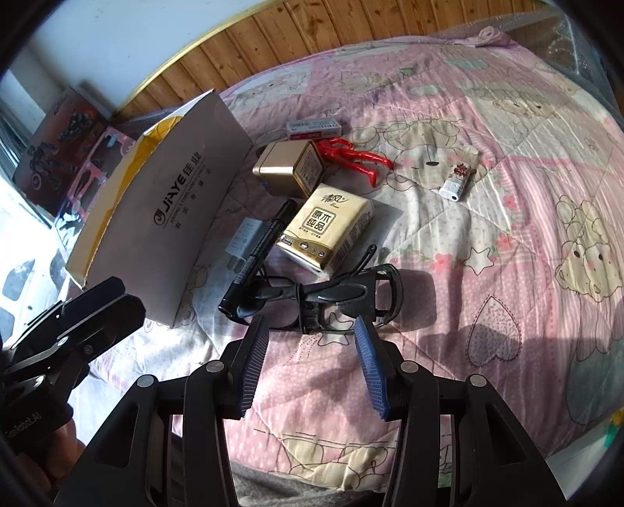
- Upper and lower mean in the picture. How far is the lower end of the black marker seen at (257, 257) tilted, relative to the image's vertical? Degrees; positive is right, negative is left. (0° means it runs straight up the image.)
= -33
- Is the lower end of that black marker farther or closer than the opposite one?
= closer
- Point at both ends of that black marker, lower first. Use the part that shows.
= (222, 314) and (294, 201)
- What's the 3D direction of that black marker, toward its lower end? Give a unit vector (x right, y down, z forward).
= (-0.36, 0.73, -0.58)
